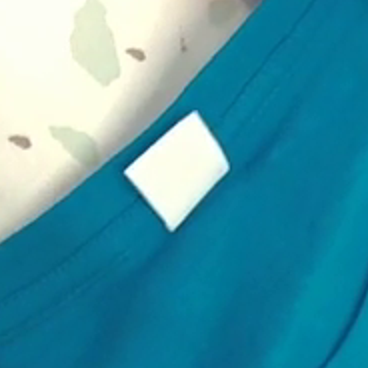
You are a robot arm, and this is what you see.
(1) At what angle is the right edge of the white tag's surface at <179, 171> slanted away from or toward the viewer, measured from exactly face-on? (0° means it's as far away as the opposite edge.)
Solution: 20° away from the viewer
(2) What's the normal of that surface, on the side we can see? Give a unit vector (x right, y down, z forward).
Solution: [0.35, -0.12, -0.93]
